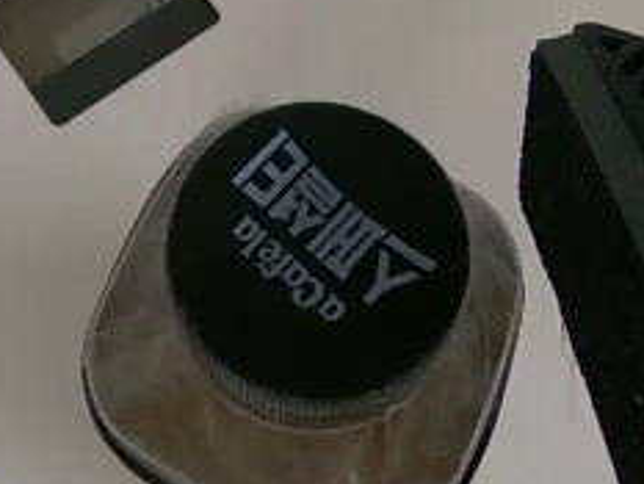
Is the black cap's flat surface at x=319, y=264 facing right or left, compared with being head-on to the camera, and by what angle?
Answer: 3 deg right
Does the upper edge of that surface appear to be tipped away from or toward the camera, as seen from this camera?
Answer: away from the camera
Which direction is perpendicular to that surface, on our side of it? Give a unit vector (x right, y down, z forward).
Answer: (0.06, -0.24, -0.97)
